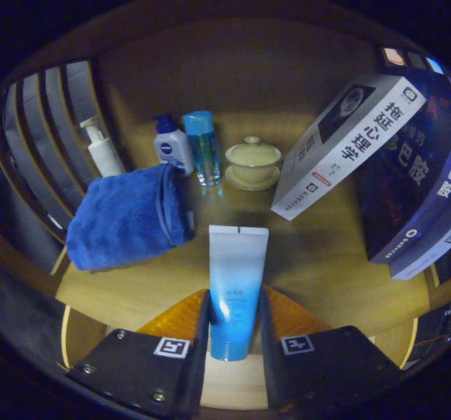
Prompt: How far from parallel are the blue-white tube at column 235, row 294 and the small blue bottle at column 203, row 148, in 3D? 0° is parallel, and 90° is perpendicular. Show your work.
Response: Ends: upper column 240, row 226; lower column 229, row 360
Axis, lower to upper (right, down, forward): [0.07, -0.99, 0.12]
Other ends: upper column 195, row 111; lower column 212, row 186
Other axis, lower to upper: [-0.11, -0.65, -0.75]
Result: 57 degrees

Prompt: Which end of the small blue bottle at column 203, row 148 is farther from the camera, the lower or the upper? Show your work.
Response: Ends: lower column 212, row 186; upper column 195, row 111
Axis, upper to lower (right, down, forward): [0.11, 0.65, 0.75]
Result: Lower

